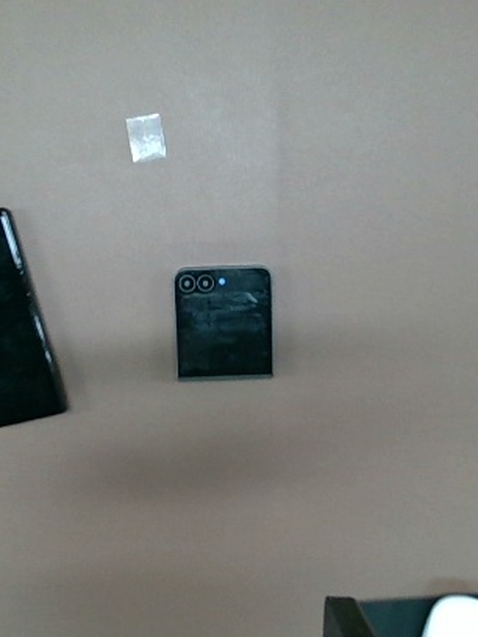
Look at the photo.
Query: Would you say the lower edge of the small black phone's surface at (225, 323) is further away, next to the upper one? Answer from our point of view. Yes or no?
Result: Yes
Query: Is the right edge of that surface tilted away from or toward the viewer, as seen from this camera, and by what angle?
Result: 2° away
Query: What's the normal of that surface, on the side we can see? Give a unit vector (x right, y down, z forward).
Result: [0.05, 0.13, -0.99]
